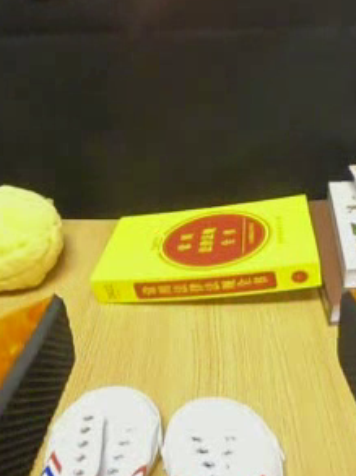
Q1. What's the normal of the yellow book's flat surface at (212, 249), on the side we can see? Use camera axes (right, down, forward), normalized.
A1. [-0.23, -0.81, -0.54]

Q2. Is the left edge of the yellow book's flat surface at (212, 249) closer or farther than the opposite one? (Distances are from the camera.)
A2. Farther

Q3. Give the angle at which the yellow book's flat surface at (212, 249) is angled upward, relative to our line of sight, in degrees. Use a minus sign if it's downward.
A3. 54

